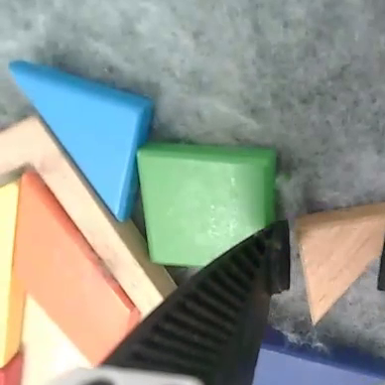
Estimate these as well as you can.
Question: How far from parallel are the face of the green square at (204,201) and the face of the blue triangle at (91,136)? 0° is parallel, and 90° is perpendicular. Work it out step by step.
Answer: Normal (right, down, forward): x=-0.28, y=0.45, z=-0.85
Other normal: x=-0.31, y=0.44, z=-0.84
Result: 2 degrees

